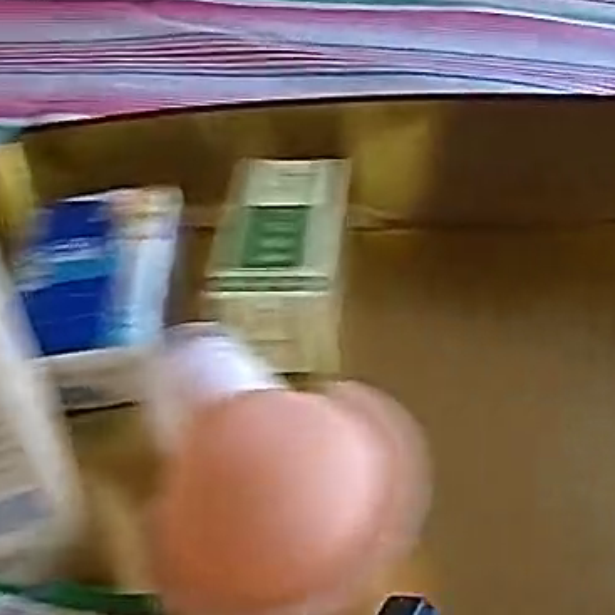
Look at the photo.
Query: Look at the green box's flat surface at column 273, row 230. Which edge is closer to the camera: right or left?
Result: the right edge
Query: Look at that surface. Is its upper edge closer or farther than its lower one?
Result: farther
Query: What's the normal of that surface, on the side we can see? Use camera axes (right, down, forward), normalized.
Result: x=-0.11, y=-0.74, z=-0.66
